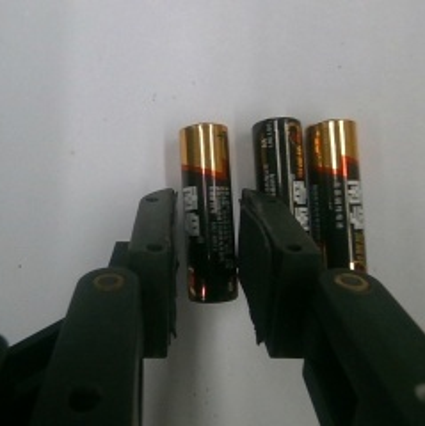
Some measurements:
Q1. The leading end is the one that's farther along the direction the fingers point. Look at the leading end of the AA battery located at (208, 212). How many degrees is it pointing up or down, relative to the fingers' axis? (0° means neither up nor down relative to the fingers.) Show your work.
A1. Ends: upper (200, 123); lower (215, 301)
Axis, lower to upper (right, down, forward): [-0.09, -1.00, 0.03]
Fingers: [-0.09, -0.31, 0.95]
Result: 70 deg up.

